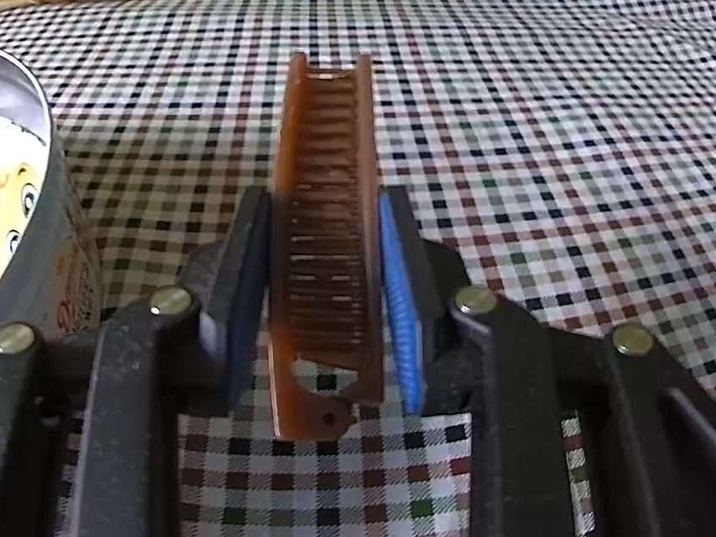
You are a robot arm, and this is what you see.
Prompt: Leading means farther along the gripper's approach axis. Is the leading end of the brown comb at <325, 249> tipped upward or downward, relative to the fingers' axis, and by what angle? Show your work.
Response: Ends: upper <329, 54>; lower <321, 441>
Axis, lower to upper (right, down, forward): (0.00, -0.97, 0.22)
Fingers: (-0.07, -0.60, 0.80)
Result: 40 deg up.

